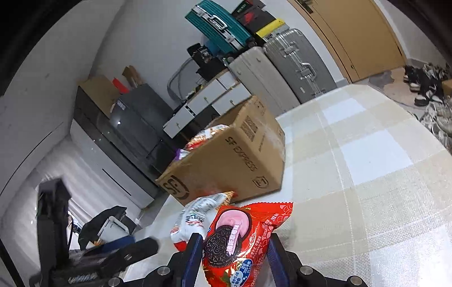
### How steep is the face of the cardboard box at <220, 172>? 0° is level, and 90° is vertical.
88°

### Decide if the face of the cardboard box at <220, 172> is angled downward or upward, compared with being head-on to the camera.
down

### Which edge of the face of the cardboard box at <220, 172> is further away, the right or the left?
left

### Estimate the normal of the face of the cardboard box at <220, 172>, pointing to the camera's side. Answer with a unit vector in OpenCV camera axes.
(-0.32, 0.51, -0.80)

